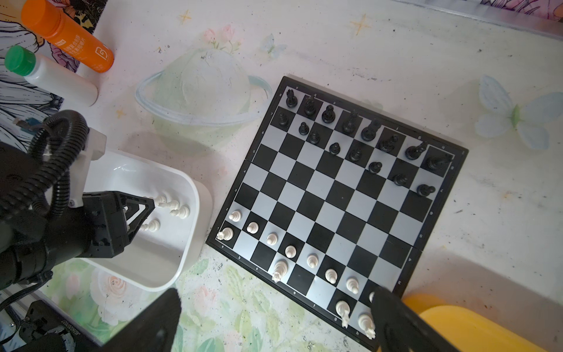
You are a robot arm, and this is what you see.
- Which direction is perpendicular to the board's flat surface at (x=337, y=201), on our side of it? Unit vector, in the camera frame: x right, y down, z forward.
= (-0.15, -0.14, -0.98)
